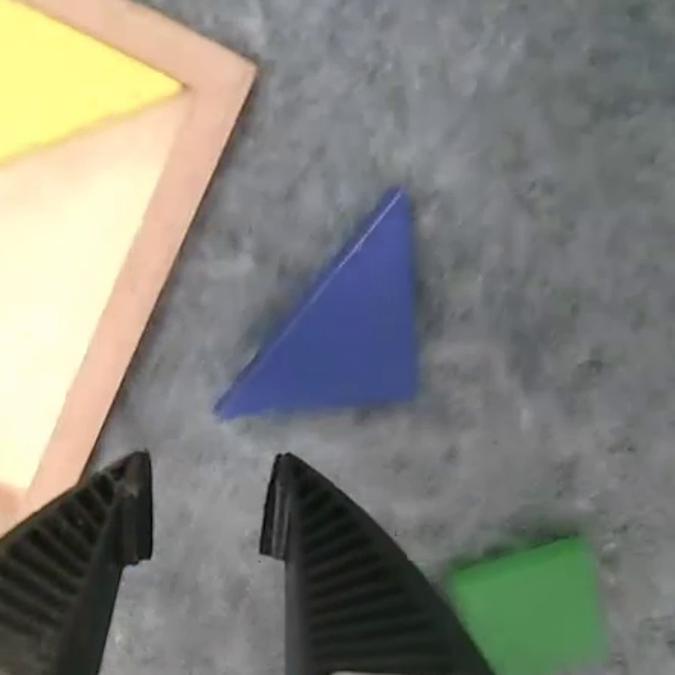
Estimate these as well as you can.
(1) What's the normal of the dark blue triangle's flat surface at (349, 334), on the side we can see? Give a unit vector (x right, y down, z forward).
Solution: [0.21, 0.26, -0.94]
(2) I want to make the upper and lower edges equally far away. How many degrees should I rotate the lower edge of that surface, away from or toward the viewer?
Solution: turn it toward the viewer by 15 degrees
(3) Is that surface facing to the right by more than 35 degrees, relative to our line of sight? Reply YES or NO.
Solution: NO
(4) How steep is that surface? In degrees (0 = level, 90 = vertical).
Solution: 3 degrees
